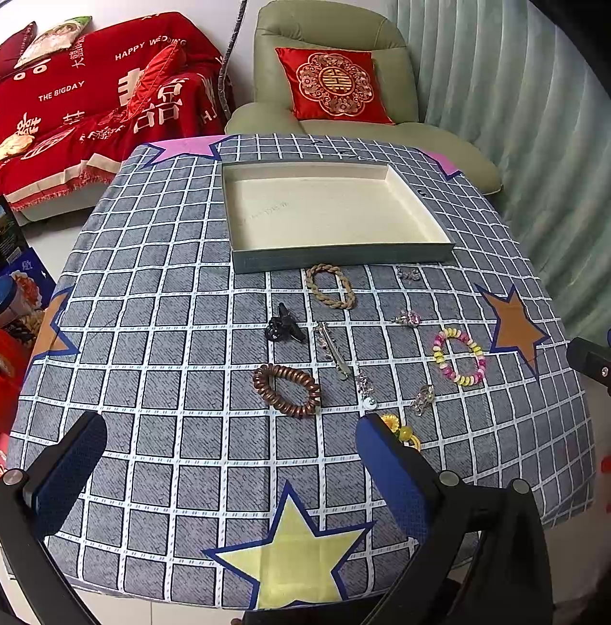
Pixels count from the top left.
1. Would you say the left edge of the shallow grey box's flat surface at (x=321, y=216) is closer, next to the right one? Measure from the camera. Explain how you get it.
Normal (right, down, forward): x=0.14, y=-0.58, z=-0.81
Result: Yep.
